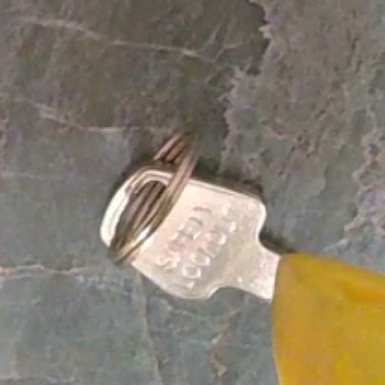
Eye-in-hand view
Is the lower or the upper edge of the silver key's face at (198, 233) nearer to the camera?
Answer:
The upper edge
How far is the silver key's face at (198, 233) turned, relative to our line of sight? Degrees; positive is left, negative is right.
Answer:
3
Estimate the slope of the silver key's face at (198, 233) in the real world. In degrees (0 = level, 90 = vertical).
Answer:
3 degrees
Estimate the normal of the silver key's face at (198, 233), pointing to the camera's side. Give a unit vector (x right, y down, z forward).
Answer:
(-0.05, 0.56, -0.83)
